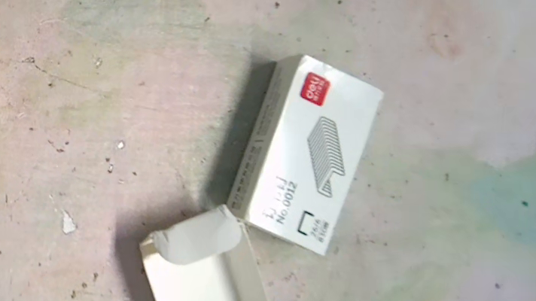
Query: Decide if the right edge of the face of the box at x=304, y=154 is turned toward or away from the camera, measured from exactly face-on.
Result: Away
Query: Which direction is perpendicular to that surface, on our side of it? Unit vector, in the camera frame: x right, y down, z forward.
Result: (0.56, 0.04, -0.83)
